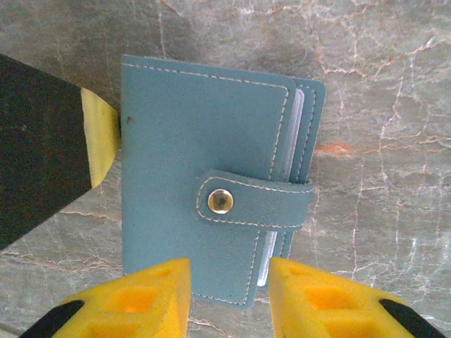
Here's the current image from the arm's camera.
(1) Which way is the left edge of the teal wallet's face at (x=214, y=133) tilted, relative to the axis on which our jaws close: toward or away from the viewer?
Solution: away from the viewer
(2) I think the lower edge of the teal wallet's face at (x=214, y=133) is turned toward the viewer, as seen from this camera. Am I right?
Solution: no
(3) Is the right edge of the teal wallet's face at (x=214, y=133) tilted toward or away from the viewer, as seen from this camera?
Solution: toward the viewer
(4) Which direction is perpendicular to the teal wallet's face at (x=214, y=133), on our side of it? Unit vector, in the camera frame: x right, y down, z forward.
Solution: (-0.15, 0.29, -0.94)
